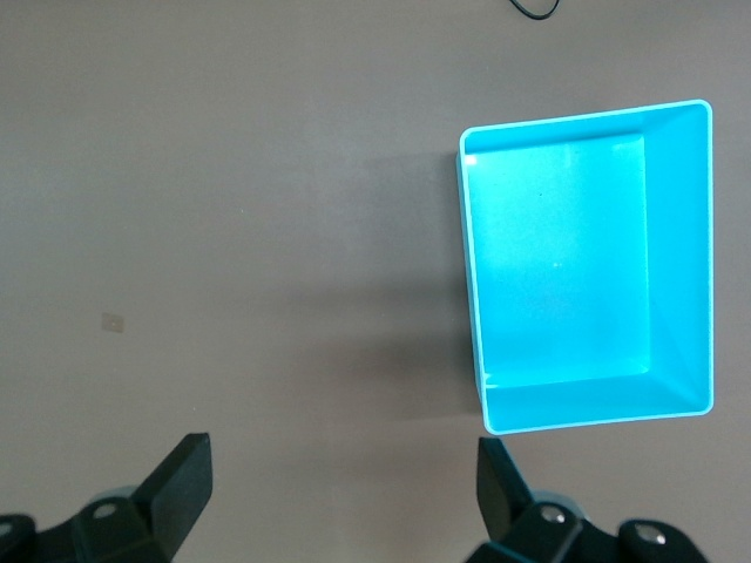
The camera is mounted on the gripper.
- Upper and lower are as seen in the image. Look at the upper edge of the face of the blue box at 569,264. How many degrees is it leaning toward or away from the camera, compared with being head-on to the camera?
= toward the camera by 5 degrees
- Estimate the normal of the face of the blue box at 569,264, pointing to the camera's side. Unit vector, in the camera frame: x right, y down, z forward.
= x=-0.05, y=0.12, z=-0.99
